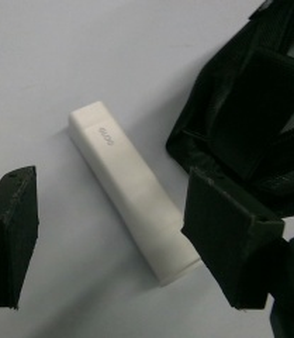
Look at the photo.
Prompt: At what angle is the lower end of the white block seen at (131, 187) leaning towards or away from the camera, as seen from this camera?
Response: 18 degrees towards

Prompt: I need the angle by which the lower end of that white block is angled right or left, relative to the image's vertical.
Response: 30 degrees right

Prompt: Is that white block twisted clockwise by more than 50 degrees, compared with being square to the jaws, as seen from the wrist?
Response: no

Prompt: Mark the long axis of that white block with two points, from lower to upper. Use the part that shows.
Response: (182, 276) and (83, 105)

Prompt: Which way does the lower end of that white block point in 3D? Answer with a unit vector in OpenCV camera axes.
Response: x=0.50, y=0.81, z=-0.30

